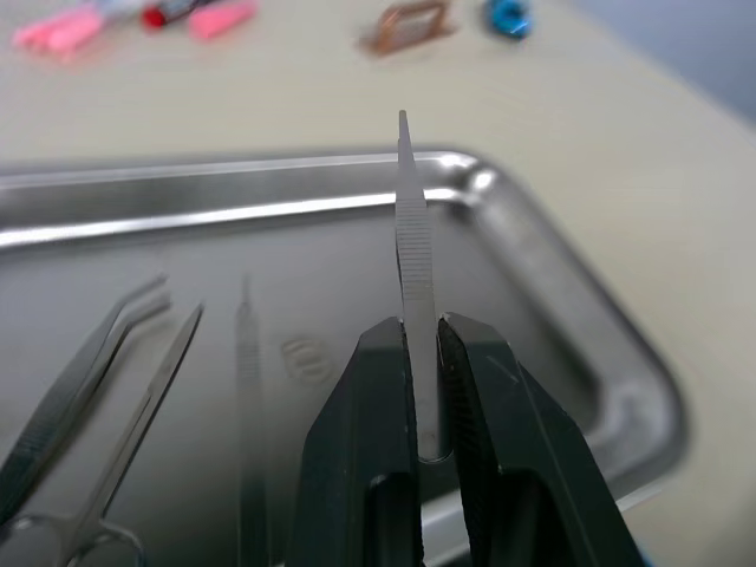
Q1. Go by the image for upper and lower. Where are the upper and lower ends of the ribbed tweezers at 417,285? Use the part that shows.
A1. 399,111 and 434,460

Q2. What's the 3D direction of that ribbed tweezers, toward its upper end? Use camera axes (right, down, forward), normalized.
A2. x=-0.03, y=-0.80, z=0.60

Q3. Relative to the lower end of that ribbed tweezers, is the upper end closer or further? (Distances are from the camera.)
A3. Further

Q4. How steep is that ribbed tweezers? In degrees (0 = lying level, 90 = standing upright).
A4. 3 deg

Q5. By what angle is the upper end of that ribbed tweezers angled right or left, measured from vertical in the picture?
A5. 6 deg left

